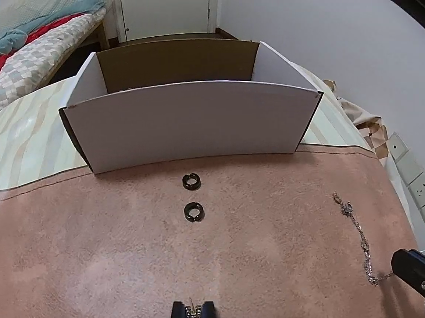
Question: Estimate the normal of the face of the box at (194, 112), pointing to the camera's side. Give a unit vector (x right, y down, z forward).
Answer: [0.21, 0.72, -0.66]

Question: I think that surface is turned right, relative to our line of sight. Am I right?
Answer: yes

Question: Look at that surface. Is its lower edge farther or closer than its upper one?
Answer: farther

